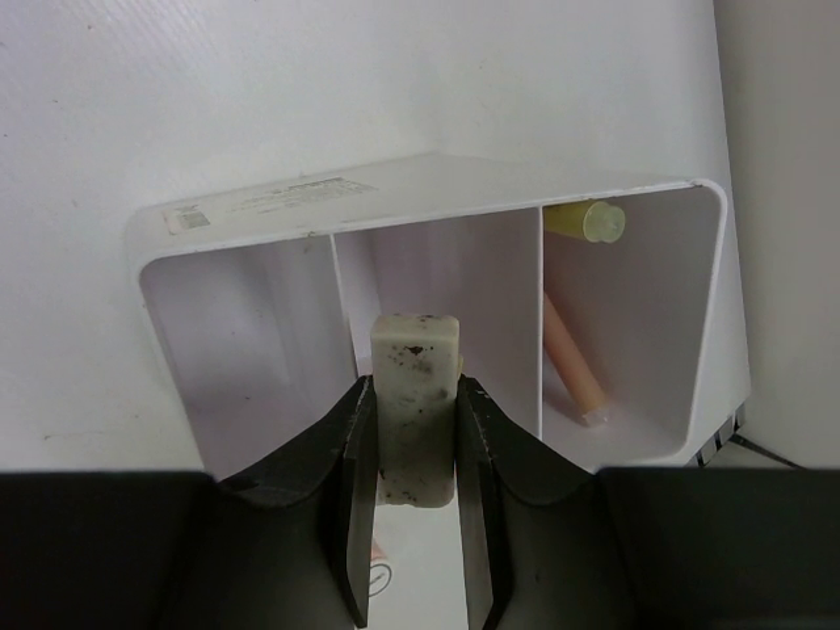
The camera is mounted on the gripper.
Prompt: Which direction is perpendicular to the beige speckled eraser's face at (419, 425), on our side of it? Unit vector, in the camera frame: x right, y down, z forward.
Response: x=-0.09, y=0.37, z=-0.92

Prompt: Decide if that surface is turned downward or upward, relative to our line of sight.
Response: Downward.

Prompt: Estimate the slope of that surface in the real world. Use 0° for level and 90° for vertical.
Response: 36°.

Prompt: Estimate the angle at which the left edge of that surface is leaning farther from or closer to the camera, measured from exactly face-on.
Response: 6° farther from the camera.

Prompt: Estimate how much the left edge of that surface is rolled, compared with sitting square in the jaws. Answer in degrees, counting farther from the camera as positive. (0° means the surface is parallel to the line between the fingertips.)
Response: 5

